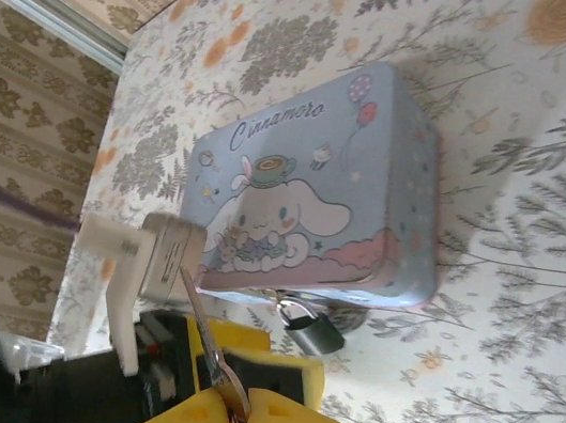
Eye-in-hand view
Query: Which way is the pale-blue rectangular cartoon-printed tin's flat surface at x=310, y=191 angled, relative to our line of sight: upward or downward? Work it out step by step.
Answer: Normal (right, down, forward): [-0.62, -0.33, -0.71]
Result: upward
